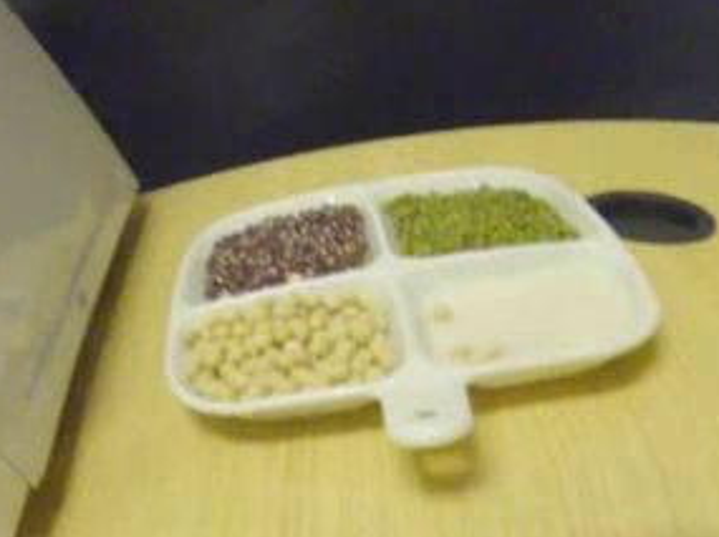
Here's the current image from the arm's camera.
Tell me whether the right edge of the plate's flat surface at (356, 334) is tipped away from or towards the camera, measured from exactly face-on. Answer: towards the camera
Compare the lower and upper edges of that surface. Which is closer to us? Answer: the lower edge
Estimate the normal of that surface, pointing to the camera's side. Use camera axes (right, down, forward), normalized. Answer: (-0.25, -0.84, -0.49)
